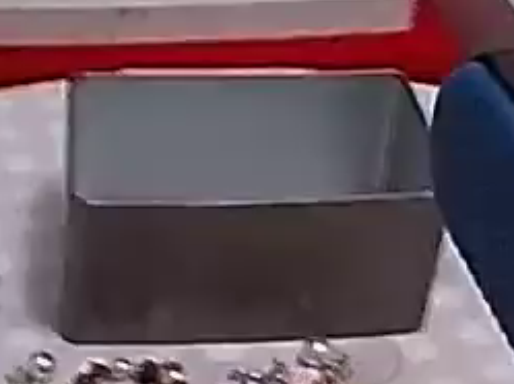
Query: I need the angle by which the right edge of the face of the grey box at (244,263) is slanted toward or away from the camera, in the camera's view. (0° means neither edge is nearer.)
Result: away by 9°
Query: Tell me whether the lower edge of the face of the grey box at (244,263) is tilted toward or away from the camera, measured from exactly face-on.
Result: away
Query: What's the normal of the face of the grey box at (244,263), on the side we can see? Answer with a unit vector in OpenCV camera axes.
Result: (0.14, 0.56, -0.81)
